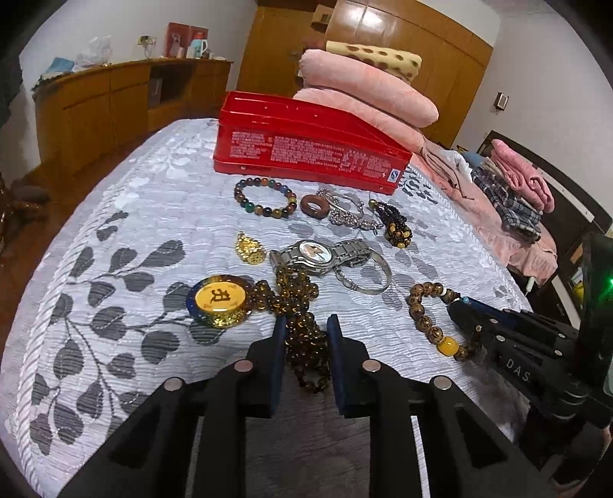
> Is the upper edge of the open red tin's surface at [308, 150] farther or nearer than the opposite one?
nearer
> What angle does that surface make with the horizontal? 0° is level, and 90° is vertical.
89 degrees
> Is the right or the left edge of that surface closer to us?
the left edge
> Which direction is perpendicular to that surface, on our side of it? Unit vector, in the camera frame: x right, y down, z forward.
[0.24, 0.69, -0.69]
